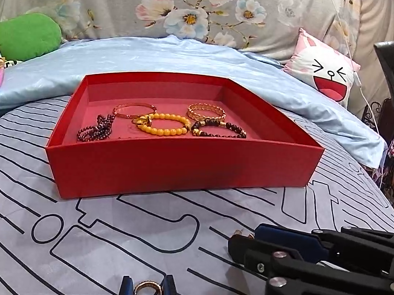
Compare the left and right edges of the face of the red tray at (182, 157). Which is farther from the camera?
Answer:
the right edge
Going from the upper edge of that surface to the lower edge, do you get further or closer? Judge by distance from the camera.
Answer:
further
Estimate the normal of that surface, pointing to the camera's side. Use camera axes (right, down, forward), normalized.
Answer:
x=0.28, y=0.54, z=-0.79
